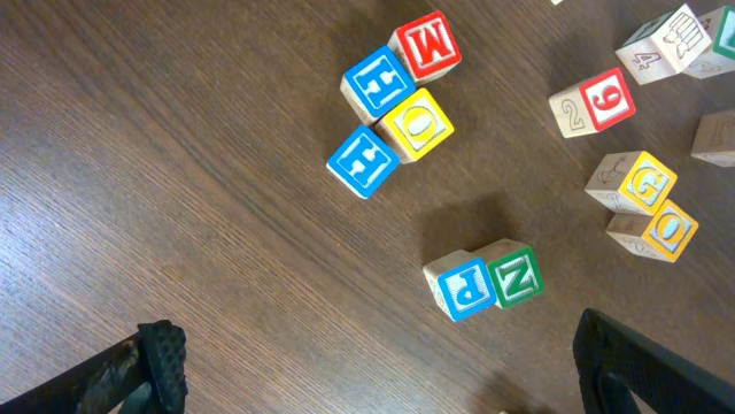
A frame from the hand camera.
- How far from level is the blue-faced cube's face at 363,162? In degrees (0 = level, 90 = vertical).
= 1 degree
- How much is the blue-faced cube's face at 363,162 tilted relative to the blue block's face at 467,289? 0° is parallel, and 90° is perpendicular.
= 1 degree
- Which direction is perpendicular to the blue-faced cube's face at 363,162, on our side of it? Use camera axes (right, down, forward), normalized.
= [0.14, 0.06, -0.99]
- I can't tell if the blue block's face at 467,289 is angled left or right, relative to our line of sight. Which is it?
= right
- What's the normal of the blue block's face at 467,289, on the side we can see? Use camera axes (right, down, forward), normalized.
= [0.12, 0.07, -0.99]
